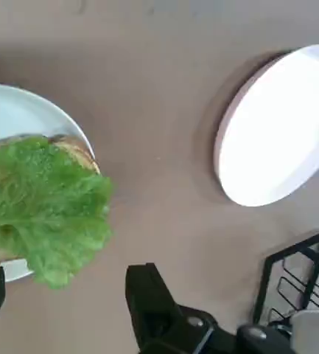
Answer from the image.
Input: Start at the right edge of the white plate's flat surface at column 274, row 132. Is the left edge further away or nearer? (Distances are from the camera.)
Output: Nearer
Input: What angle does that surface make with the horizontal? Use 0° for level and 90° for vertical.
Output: 1 degree
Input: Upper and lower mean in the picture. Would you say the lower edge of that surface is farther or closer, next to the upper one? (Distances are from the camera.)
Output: Farther
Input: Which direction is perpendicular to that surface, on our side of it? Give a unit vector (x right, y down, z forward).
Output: (0.53, 0.41, -0.74)
